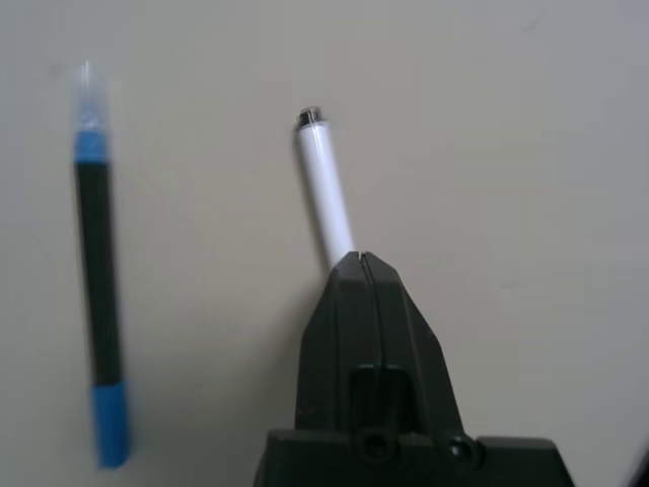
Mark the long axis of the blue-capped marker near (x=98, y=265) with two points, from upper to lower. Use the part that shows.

(x=83, y=63) and (x=115, y=467)

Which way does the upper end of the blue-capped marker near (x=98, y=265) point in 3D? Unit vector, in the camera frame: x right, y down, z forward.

x=-0.02, y=-1.00, z=-0.09

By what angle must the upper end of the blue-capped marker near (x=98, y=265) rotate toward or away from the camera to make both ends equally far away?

Turn it 8° away from the camera.

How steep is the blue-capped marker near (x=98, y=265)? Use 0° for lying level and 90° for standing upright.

0°.

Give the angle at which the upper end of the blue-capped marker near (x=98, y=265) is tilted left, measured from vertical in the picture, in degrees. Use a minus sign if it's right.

4

